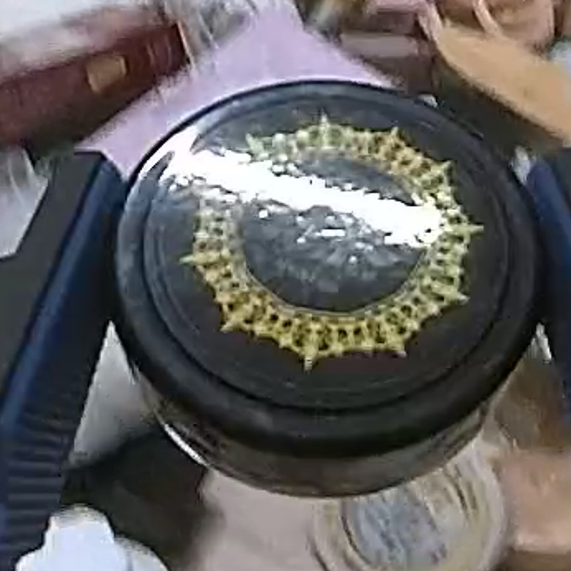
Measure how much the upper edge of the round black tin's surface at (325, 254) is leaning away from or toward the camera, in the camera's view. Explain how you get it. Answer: Normal (right, down, forward): [0.00, -0.48, -0.88]
Result: 30° away from the camera.
